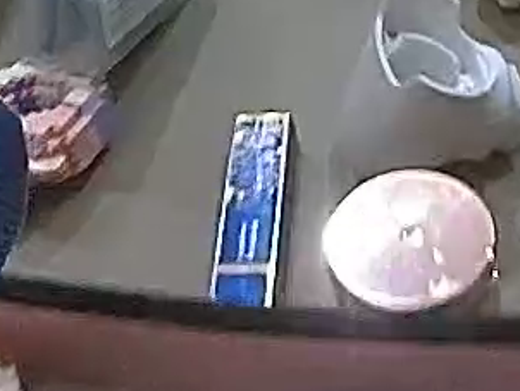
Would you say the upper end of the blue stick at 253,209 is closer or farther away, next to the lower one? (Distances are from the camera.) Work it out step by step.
Ends: upper 268,107; lower 237,310
Axis, lower to upper (right, down, forward): [0.12, -0.81, 0.57]
Result: Farther away
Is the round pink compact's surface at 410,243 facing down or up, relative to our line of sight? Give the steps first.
Normal (right, down, forward): [-0.20, -0.57, -0.80]
Result: Up
